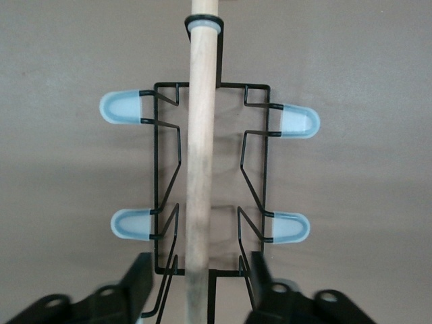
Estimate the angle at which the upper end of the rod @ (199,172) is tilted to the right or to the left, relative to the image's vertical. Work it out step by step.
Ends: upper (204,26); lower (194,323)
Result: 2 deg right
